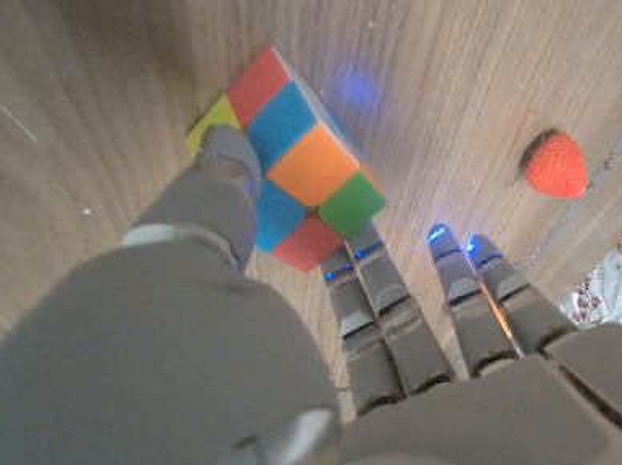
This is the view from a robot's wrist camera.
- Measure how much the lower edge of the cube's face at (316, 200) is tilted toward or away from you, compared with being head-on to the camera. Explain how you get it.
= Normal (right, down, forward): [0.25, 0.65, -0.72]
Result: 38 degrees away from me
